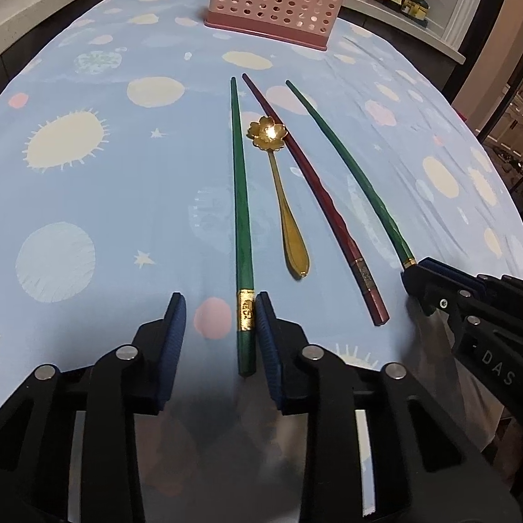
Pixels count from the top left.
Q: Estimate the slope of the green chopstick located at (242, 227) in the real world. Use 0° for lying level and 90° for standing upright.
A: 1°
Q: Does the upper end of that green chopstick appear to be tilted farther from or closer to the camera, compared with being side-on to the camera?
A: farther
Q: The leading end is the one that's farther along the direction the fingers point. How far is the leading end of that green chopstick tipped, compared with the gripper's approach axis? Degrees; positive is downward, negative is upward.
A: -42
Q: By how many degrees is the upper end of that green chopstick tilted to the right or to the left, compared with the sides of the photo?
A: 3° left
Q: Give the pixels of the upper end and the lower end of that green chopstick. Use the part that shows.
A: (233, 77) and (247, 376)
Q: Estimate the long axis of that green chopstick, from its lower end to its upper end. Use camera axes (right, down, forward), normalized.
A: (-0.07, -0.90, 0.42)
